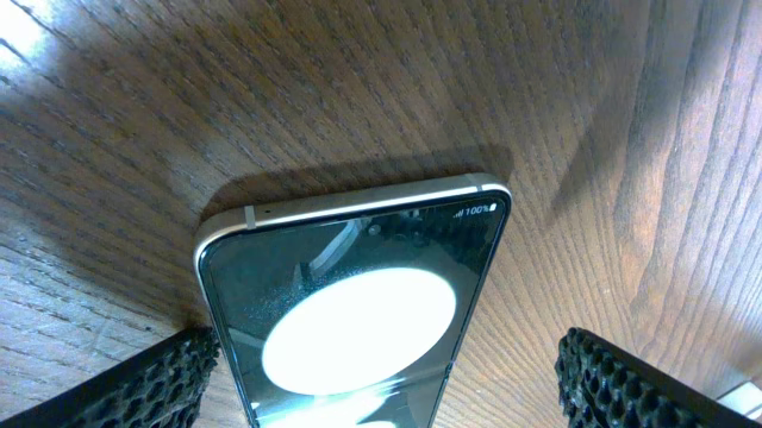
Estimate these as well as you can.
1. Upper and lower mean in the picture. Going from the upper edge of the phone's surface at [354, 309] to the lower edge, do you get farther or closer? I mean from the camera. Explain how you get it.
Normal (right, down, forward): x=0.34, y=0.60, z=-0.72
Result: farther
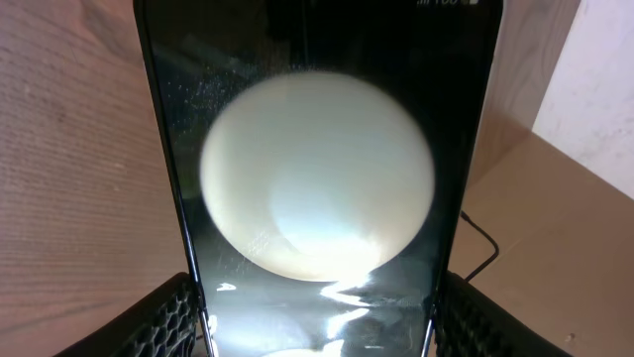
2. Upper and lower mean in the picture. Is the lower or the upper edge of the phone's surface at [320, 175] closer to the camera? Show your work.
Normal (right, down, forward): x=-0.04, y=0.42, z=-0.91
Result: upper
